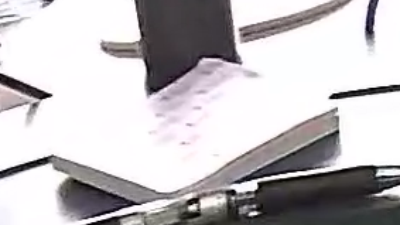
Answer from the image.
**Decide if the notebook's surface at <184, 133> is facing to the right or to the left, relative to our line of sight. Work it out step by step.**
Normal (right, down, forward): (-0.18, -0.89, -0.43)
Result: Left.

